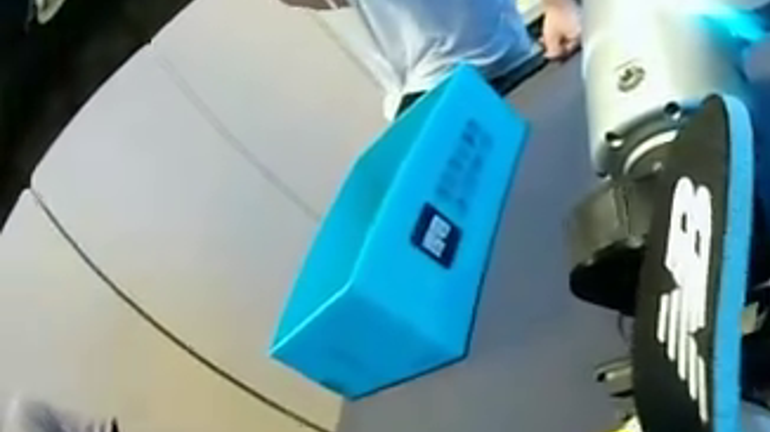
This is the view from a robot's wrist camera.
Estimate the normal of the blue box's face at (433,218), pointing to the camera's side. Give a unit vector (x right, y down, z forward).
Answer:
(0.51, -0.37, -0.78)
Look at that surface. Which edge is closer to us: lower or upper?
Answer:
lower
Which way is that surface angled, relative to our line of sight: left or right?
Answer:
right
